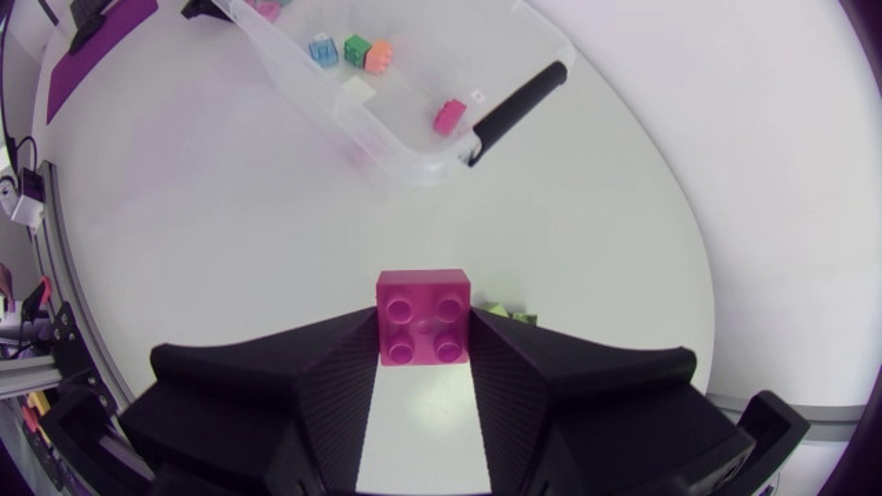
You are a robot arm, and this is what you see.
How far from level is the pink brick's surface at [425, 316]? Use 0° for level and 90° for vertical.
22°
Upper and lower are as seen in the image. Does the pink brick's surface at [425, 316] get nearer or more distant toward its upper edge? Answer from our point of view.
nearer
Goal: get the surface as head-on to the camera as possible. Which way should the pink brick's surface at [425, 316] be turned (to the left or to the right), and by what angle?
turn it 1° left
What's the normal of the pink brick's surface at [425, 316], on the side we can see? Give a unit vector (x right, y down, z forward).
(0.07, 0.20, -0.98)
